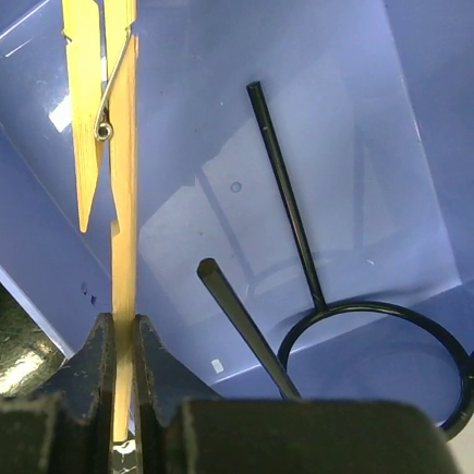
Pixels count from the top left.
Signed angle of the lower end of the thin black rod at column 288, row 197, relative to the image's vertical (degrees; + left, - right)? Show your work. Ends: lower column 321, row 310; upper column 253, row 82
Result: -17
